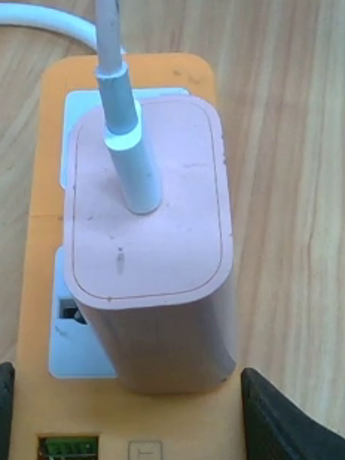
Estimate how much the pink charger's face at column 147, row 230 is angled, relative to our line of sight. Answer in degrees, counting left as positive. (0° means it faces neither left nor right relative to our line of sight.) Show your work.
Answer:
Normal (right, down, forward): [-0.07, -0.46, -0.88]
Result: 7
